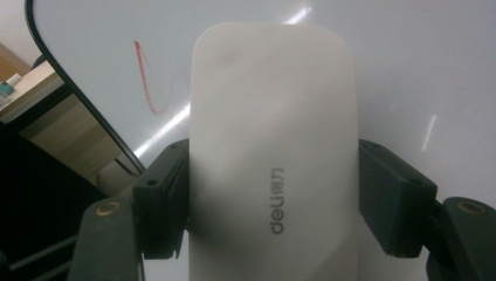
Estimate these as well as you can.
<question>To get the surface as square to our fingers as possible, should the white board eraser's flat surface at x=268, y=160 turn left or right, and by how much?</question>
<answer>turn it left by 4 degrees</answer>
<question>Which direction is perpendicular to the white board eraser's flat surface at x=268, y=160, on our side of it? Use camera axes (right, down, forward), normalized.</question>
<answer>[0.06, -0.09, -0.99]</answer>
